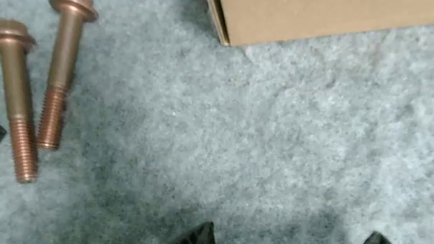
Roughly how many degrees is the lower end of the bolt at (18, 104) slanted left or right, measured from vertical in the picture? Right by 6 degrees.
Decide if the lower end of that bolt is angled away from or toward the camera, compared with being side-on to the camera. Toward.
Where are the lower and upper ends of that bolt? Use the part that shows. (28, 182) and (10, 19)
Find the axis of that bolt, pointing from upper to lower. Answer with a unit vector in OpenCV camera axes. x=0.15, y=0.96, z=-0.22
